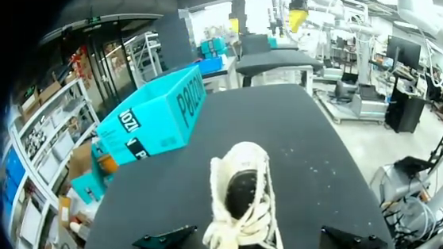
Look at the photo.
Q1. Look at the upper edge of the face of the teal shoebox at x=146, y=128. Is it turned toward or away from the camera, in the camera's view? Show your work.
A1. Normal (right, down, forward): x=-0.03, y=0.49, z=-0.87
Result: Toward the camera

